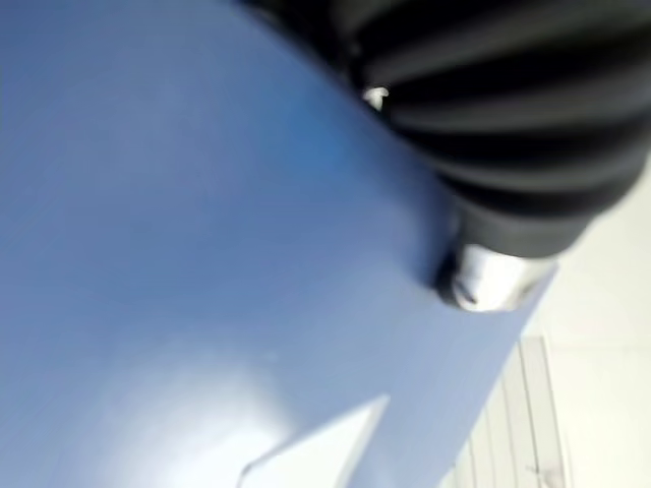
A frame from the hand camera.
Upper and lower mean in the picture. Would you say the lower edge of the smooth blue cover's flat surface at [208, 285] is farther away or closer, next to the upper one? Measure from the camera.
farther away

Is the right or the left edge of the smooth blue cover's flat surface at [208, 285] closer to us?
the left edge

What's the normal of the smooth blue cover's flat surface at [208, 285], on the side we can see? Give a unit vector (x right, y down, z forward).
[0.54, 0.22, -0.81]

